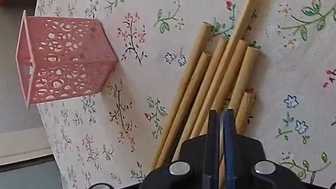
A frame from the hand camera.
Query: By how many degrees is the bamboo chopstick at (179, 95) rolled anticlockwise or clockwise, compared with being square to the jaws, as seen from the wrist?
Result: clockwise by 22 degrees
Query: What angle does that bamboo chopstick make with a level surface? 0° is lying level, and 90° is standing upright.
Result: 1 degree
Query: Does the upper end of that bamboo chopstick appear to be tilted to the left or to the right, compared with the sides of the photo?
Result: right
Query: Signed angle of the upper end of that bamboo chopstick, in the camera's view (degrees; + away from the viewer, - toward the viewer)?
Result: -33
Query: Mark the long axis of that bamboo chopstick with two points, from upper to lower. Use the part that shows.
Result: (207, 23) and (152, 168)
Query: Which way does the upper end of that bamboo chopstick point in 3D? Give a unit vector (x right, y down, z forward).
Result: (0.29, -0.81, -0.50)
